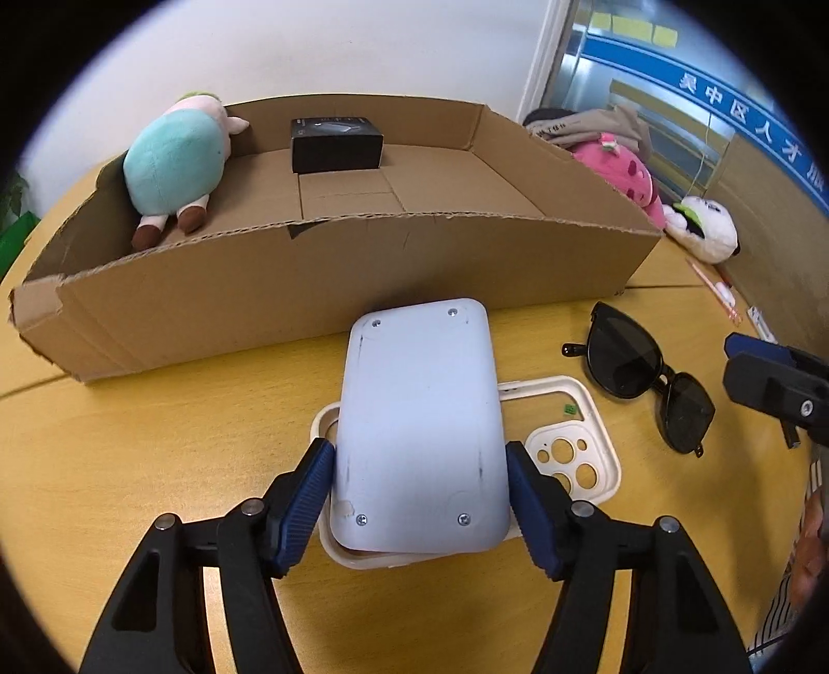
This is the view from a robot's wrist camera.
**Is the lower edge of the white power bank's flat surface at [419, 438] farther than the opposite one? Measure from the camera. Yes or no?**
no

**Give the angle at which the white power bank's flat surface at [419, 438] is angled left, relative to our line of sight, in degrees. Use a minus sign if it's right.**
6

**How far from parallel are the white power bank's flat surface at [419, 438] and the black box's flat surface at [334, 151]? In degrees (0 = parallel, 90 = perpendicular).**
88°

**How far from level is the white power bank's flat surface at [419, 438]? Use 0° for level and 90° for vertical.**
16°

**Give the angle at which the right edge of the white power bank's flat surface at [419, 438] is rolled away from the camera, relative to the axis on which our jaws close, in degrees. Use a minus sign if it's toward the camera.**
-7

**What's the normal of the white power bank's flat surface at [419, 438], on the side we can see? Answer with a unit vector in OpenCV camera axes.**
[-0.11, -0.56, -0.82]

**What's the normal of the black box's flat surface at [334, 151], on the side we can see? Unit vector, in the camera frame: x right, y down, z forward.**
[0.33, 0.73, -0.59]

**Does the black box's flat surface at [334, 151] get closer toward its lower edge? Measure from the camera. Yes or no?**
no

